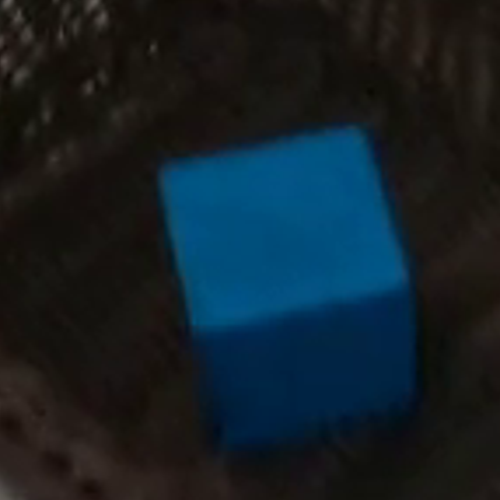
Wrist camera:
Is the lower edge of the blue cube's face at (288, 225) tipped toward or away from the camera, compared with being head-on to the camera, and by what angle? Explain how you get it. Normal (right, down, forward): [-0.07, -0.63, -0.77]
Result: Toward the camera by 40 degrees.
